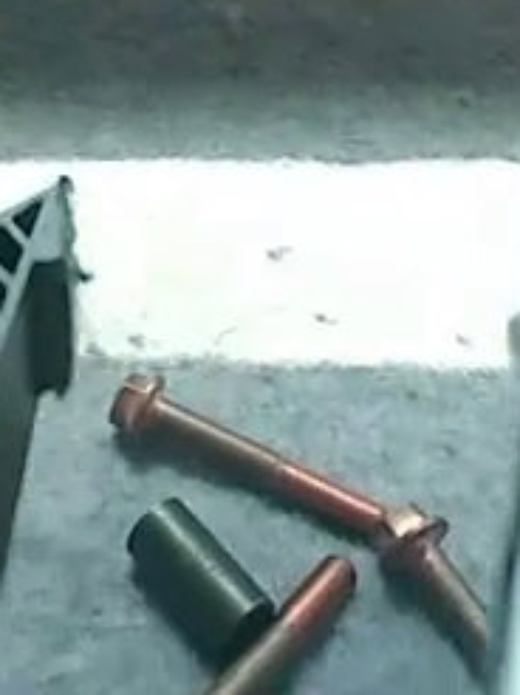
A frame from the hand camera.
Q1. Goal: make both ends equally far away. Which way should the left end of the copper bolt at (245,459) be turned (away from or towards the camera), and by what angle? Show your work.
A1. Ends: left (115,396); right (382,525)
Axis, right to left (right, down, forward): x=-0.92, y=-0.40, z=0.05
Result: Turn it 2° towards the camera

